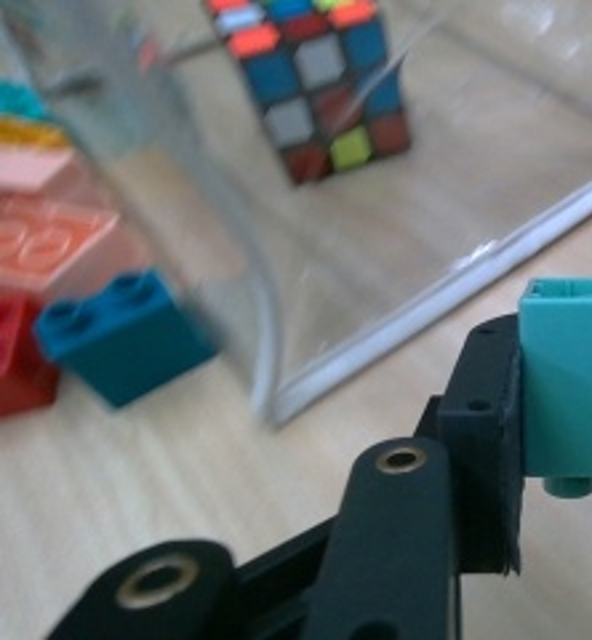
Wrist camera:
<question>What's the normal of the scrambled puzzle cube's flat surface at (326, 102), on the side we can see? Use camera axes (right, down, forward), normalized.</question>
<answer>(0.30, 0.63, -0.72)</answer>
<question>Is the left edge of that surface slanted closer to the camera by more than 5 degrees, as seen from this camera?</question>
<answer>Yep.</answer>
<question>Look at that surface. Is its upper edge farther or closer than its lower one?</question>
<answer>Closer.</answer>
